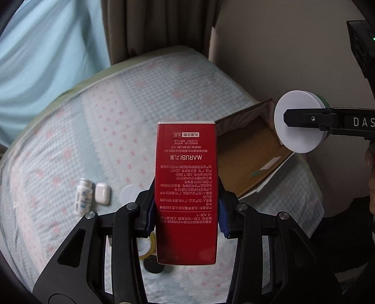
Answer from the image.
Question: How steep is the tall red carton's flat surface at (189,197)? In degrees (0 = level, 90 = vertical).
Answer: 9°

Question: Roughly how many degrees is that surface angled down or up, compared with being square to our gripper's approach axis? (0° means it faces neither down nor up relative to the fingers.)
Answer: 32° up

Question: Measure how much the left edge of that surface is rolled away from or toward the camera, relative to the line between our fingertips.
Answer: 1° away from the camera

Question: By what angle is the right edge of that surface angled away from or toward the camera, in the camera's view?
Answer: 0°

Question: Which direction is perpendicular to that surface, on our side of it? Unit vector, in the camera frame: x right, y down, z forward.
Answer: [0.00, -0.22, -0.98]

